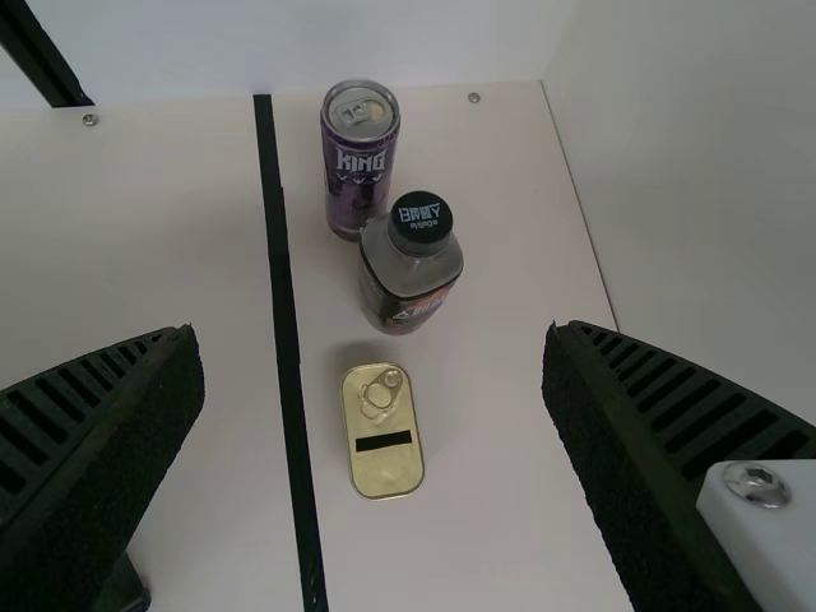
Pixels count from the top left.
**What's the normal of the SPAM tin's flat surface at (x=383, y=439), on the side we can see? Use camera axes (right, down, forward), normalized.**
[0.11, -0.35, -0.93]

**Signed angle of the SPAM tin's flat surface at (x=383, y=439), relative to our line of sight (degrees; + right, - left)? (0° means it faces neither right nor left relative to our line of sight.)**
3

